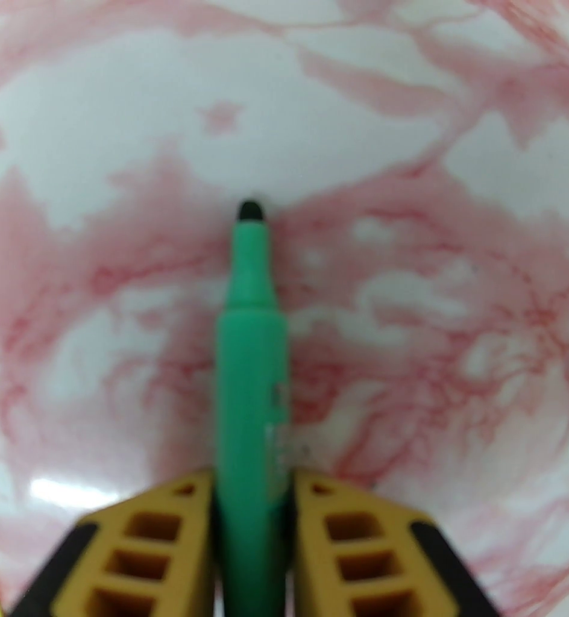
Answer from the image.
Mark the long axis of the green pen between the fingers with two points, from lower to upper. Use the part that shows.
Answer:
[255, 616] and [250, 201]
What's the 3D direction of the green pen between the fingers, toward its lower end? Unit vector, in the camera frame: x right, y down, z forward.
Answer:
[0.02, 0.99, -0.12]
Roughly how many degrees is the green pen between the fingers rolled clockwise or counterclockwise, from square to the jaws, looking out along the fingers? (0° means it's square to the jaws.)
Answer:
0 deg
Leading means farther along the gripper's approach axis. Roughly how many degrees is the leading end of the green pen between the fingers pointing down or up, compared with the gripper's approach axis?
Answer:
53 deg up
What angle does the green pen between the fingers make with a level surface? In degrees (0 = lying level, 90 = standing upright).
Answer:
11 deg
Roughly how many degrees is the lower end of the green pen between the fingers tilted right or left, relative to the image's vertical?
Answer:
1 deg right
